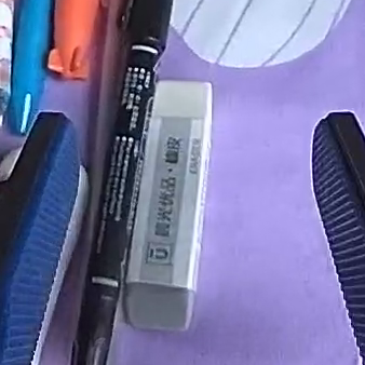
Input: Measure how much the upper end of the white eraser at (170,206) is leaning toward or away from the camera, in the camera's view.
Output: away from the camera by 12°
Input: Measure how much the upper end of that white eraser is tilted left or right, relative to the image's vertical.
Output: right by 7°
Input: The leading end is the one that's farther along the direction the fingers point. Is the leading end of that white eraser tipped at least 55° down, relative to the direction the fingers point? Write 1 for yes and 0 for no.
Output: 0
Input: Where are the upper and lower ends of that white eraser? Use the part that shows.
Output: (185,80) and (155,332)
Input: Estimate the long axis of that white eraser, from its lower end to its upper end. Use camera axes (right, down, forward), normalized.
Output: (0.11, -0.97, 0.23)
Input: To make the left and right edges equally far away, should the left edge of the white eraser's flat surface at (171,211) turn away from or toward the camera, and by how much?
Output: turn it toward the camera by 7°
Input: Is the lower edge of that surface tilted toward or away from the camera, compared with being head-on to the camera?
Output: toward the camera
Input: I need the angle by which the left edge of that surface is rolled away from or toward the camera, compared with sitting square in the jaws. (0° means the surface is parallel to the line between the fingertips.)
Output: away from the camera by 5°
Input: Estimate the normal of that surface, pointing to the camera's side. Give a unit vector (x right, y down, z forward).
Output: (-0.10, -0.26, -0.96)
